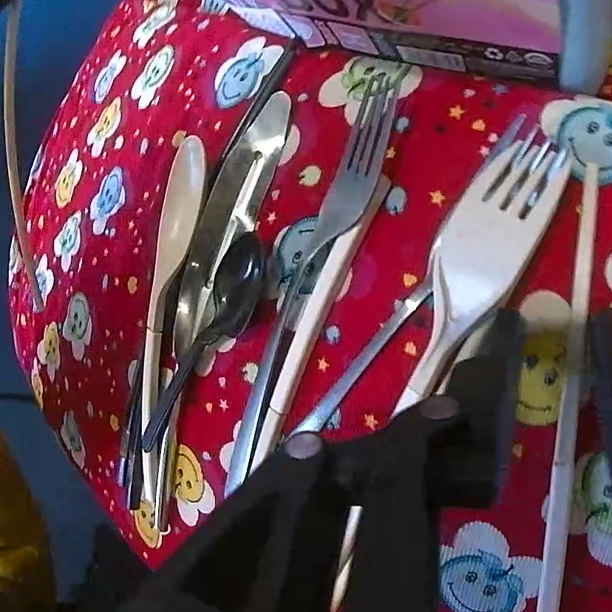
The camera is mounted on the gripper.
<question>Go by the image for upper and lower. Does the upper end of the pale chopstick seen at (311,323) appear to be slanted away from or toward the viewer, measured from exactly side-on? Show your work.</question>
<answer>Ends: upper (384,177); lower (254,474)
Axis, lower to upper (right, down, forward): x=0.43, y=-0.88, z=-0.20
Result: Toward</answer>
